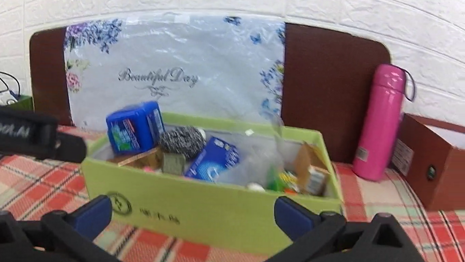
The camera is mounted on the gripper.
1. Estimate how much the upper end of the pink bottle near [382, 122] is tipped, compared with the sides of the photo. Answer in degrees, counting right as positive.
13
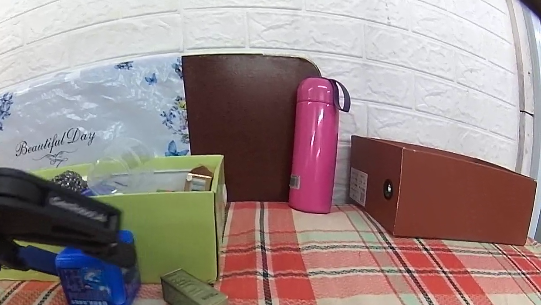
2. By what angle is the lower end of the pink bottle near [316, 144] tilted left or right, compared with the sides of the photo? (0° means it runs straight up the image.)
6 degrees left
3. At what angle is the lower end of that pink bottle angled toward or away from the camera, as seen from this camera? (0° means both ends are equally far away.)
7 degrees toward
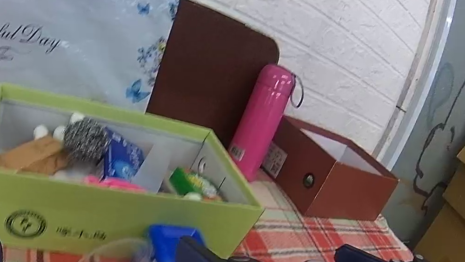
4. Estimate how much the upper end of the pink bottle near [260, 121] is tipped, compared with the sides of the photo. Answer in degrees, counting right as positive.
22
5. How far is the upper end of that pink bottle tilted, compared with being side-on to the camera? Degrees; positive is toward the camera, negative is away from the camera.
0
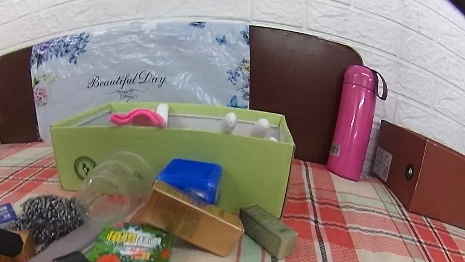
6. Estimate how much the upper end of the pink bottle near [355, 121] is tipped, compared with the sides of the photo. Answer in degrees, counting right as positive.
14
